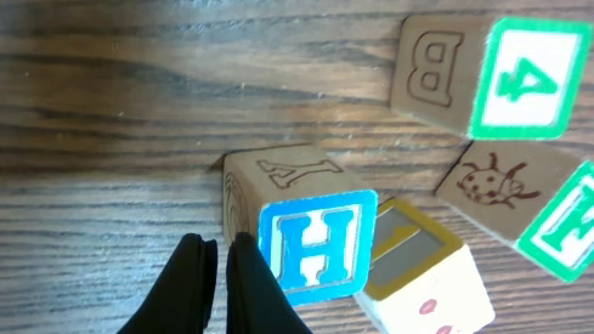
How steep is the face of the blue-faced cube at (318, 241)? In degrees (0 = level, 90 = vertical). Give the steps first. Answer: Normal (right, down, forward): x=0.37, y=0.34, z=-0.86
Up: x=0.40, y=0.36, z=-0.84
Result: 3°.
